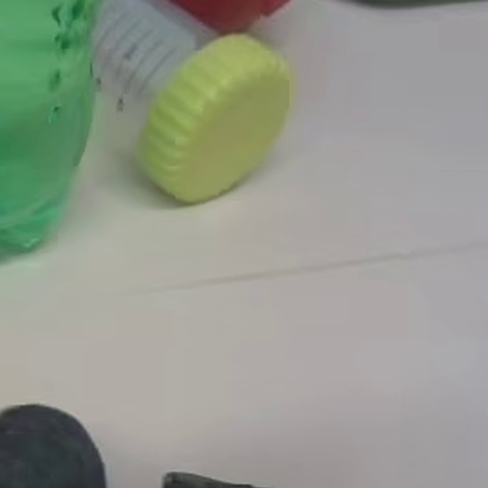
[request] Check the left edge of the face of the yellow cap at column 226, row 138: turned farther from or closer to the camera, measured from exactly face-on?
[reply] closer
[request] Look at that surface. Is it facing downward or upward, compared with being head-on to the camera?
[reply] down
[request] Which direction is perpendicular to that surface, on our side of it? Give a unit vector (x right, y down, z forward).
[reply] [0.66, 0.55, -0.51]
